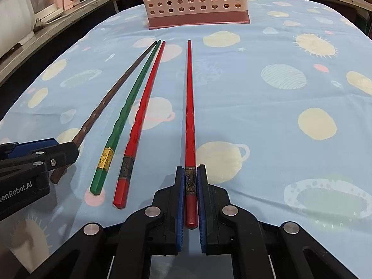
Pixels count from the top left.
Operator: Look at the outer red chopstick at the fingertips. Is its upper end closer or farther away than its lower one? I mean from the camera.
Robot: farther away
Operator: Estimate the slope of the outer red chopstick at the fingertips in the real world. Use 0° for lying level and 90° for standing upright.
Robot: 3 deg
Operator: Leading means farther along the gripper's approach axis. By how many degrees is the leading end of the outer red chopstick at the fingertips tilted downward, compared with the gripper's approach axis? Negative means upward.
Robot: -30
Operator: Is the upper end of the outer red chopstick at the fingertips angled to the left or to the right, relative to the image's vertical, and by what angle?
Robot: 1 deg to the left
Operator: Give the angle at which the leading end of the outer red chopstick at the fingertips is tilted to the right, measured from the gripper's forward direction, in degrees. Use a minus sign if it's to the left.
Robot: -1
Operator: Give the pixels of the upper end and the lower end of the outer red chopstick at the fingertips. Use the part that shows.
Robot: <188, 40> and <191, 229>
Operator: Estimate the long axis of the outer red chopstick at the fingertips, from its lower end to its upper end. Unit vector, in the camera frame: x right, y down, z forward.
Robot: x=0.00, y=-0.76, z=0.65
